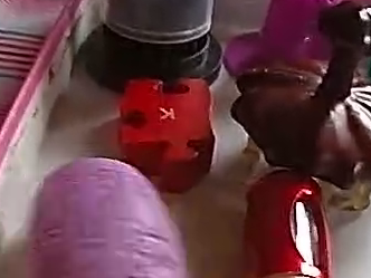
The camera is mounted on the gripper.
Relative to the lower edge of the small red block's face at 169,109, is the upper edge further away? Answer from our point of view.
Yes.
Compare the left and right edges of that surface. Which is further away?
The right edge.
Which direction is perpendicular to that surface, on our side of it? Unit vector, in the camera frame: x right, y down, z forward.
x=0.11, y=-0.75, z=-0.65
